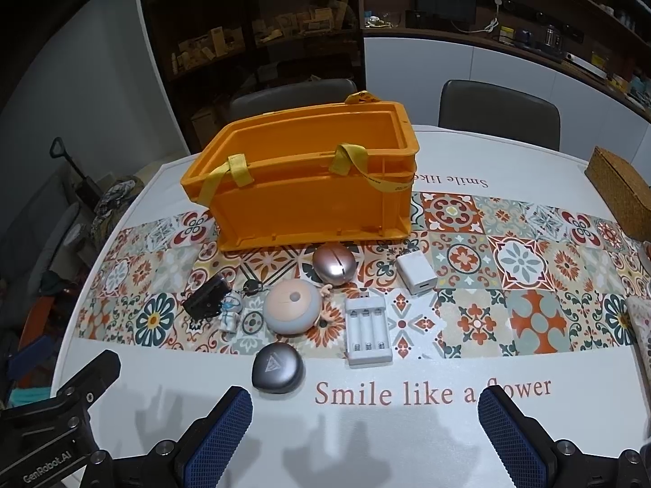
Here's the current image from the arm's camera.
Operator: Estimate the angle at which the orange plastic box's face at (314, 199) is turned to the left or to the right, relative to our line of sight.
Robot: 7 deg left
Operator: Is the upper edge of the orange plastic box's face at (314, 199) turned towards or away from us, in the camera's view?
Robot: towards
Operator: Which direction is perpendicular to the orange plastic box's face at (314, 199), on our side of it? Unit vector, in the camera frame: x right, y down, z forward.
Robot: [-0.05, 0.82, -0.57]
